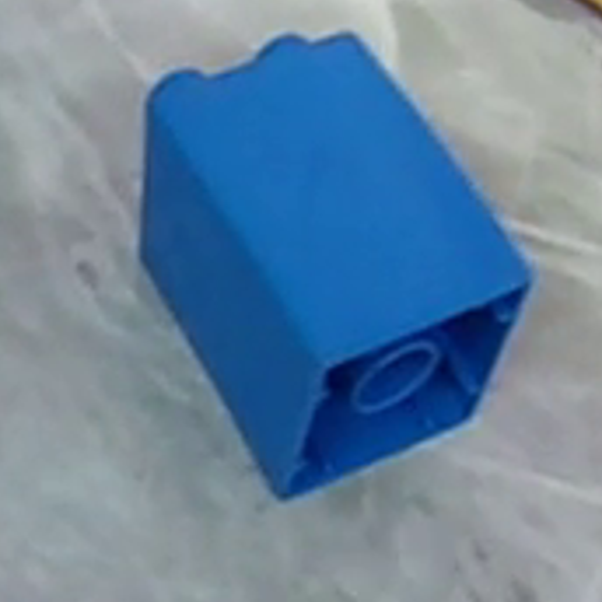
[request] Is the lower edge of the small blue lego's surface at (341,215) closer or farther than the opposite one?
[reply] closer
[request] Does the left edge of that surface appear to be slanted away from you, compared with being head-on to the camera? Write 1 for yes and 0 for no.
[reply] 0
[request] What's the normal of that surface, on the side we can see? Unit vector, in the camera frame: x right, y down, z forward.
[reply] [0.16, -0.54, -0.82]
